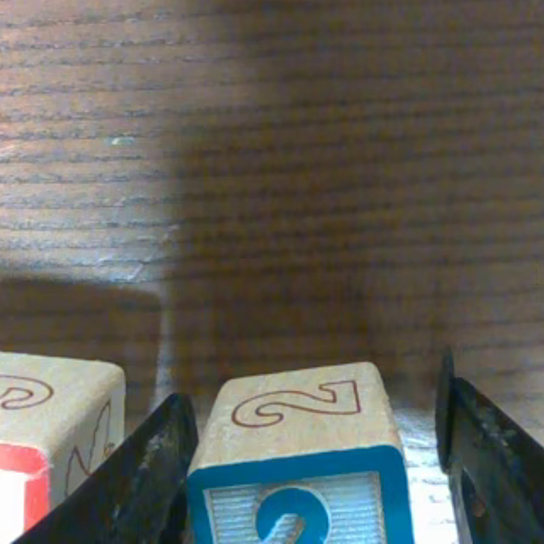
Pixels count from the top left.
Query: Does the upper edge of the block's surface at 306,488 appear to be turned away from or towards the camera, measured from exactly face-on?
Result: towards the camera
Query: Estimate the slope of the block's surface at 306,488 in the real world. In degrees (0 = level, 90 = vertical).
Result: 2 degrees
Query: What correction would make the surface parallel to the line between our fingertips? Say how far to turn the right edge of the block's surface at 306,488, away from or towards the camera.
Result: turn it towards the camera by 2 degrees
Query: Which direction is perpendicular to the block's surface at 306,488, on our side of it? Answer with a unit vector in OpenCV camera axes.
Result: (-0.03, 0.22, -0.98)
